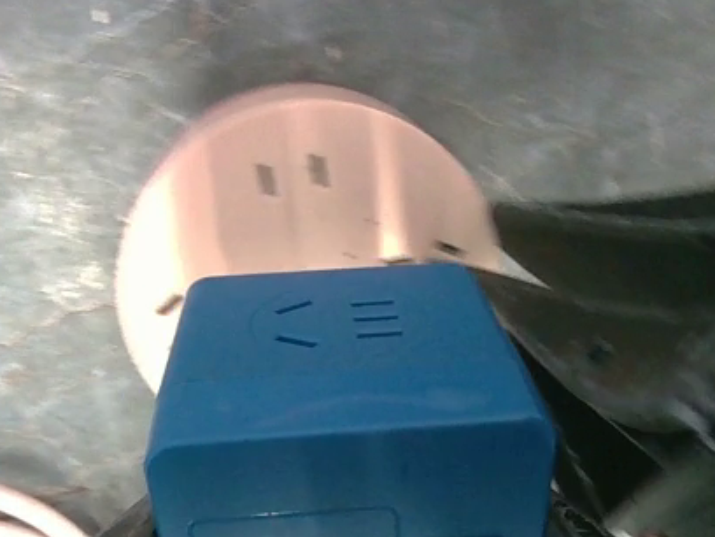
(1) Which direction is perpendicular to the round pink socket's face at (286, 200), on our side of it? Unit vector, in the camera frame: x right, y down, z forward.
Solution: x=0.10, y=0.05, z=-0.99
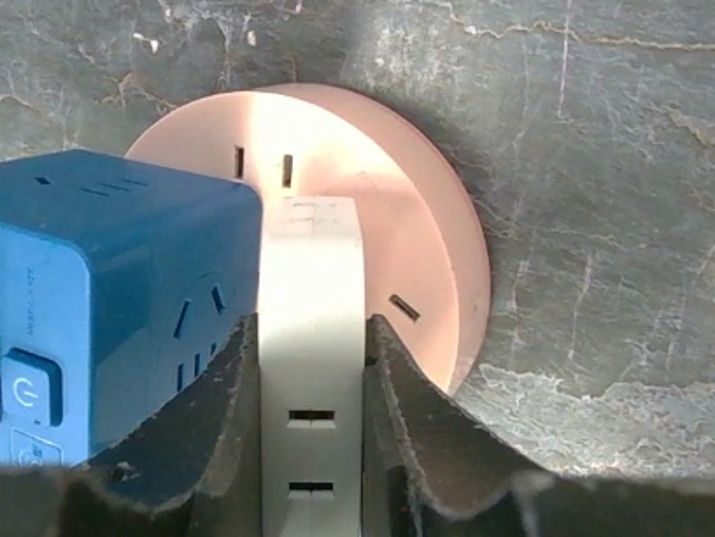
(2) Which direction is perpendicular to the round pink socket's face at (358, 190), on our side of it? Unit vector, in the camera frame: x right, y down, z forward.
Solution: x=-0.35, y=0.25, z=-0.90
